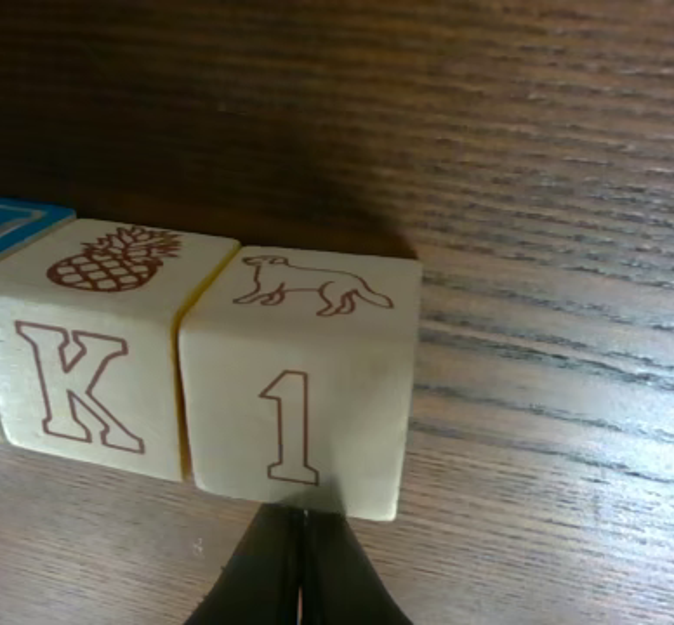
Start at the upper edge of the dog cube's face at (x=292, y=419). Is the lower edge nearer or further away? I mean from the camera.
further away
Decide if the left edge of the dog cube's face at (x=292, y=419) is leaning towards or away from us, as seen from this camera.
away from us
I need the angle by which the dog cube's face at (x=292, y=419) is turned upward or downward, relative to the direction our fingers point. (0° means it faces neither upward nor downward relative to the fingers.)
2° downward
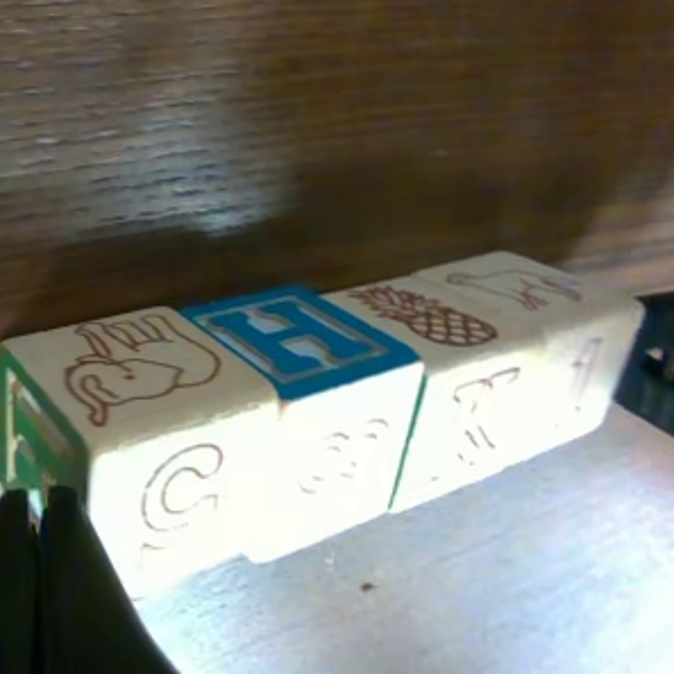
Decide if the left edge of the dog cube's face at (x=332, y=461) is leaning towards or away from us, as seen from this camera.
towards us
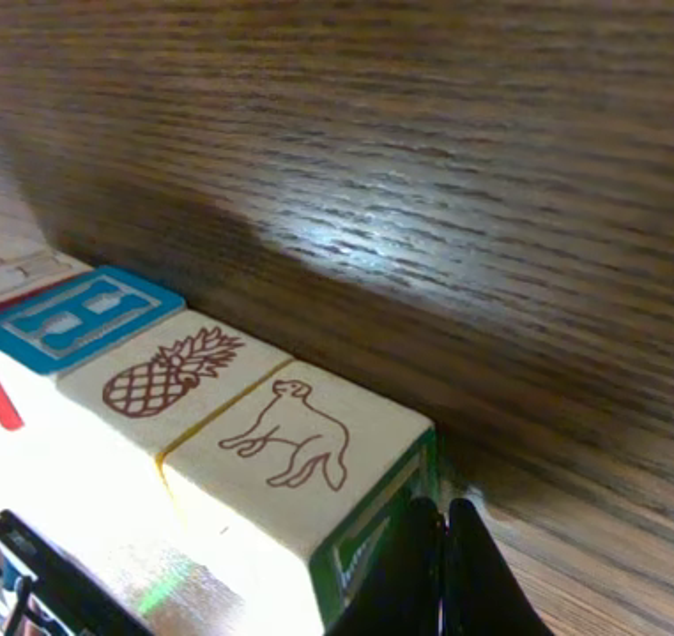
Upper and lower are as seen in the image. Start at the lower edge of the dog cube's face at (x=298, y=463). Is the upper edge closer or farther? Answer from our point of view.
farther
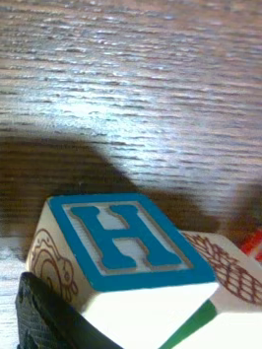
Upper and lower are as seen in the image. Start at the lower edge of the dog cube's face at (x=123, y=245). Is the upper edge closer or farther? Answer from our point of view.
farther
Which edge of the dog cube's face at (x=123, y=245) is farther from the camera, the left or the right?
the right edge
